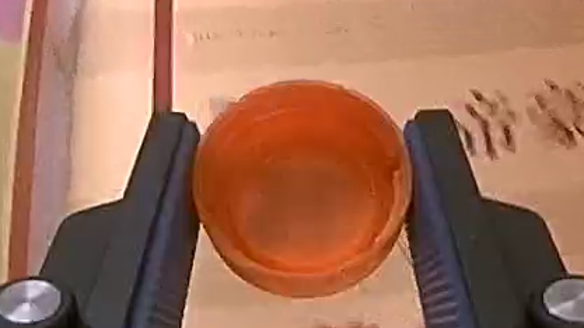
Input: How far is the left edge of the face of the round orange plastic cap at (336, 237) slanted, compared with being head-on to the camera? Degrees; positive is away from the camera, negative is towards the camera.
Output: -4
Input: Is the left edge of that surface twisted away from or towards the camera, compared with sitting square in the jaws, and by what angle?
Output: towards the camera by 1 degree
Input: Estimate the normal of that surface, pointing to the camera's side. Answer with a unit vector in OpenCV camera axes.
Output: [0.02, -0.10, -0.99]
